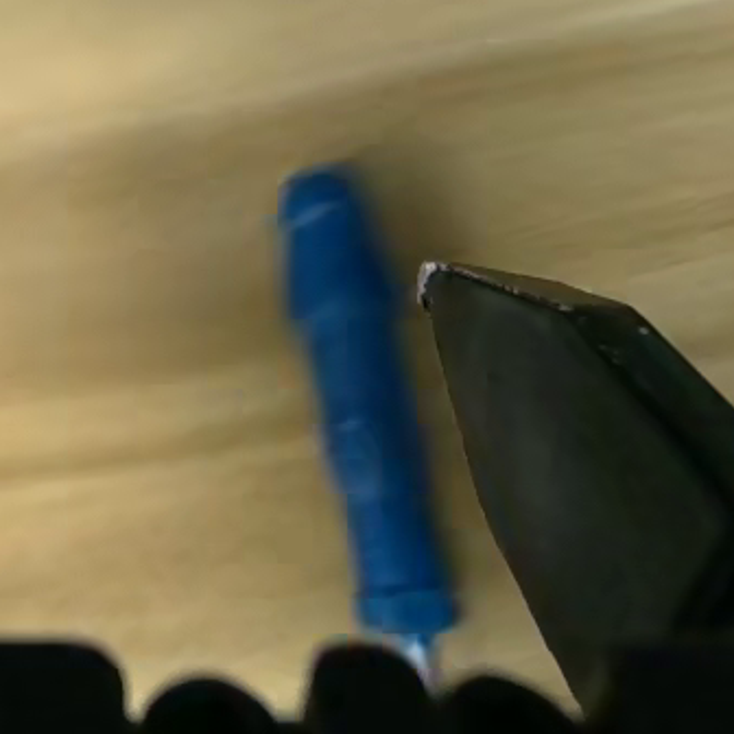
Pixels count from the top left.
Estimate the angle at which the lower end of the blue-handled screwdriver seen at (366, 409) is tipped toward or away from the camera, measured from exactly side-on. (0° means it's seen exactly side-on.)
Toward by 4 degrees.
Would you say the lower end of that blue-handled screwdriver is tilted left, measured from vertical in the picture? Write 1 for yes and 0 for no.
0
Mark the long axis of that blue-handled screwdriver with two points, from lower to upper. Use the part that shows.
(422, 683) and (315, 170)
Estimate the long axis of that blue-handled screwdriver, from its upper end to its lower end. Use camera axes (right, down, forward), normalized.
(0.18, 0.98, -0.11)
